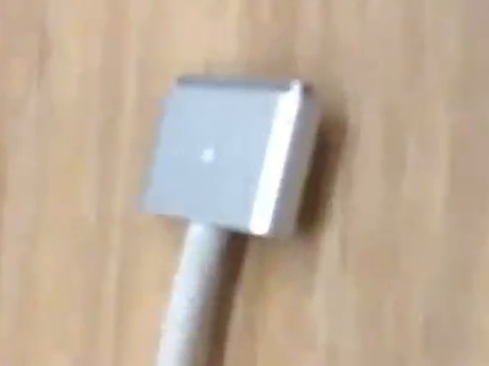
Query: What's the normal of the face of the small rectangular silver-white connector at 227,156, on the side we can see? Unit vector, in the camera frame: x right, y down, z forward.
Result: x=-0.57, y=-0.21, z=-0.79
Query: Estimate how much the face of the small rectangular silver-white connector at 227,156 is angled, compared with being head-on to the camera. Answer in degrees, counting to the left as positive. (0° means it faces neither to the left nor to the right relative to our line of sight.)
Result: 37
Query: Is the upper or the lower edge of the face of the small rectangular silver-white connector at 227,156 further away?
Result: the upper edge
